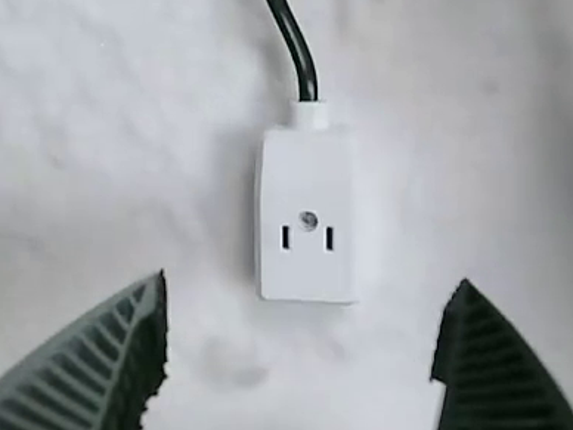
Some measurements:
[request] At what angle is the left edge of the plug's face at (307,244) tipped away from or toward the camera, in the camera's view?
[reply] 1° away
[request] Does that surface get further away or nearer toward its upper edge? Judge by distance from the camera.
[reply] nearer
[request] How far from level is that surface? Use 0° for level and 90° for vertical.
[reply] 5°
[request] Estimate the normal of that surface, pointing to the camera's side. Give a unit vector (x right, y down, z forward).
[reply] [-0.05, 0.21, -0.98]
